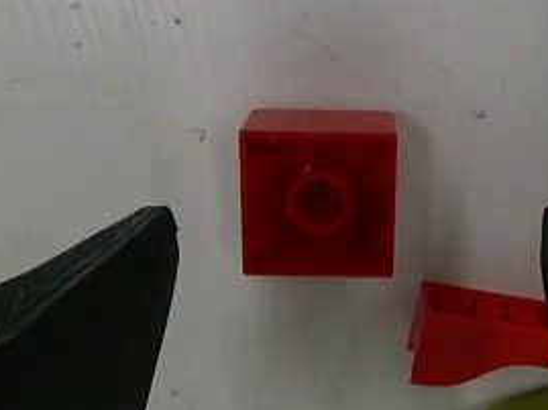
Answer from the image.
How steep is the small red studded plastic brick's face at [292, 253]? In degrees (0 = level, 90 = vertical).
2 degrees.

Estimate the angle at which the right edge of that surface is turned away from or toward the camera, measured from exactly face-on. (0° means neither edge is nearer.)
6 degrees toward.

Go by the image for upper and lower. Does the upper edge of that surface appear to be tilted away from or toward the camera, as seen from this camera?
Toward.

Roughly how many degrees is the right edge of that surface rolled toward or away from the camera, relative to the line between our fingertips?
1 degree away.

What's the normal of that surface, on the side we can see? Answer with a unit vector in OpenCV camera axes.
[-0.11, 0.39, -0.91]

